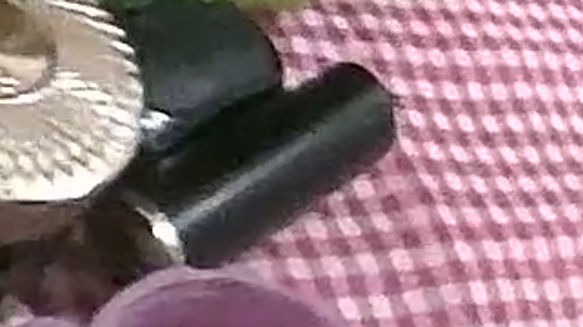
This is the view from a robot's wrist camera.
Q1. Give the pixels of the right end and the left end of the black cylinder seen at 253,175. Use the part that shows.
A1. 388,95 and 115,252

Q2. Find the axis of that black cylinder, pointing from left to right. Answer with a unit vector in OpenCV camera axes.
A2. x=0.58, y=-0.32, z=0.75

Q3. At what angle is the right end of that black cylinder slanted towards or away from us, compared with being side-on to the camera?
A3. 48 degrees away

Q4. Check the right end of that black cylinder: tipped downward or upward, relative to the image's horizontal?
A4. up

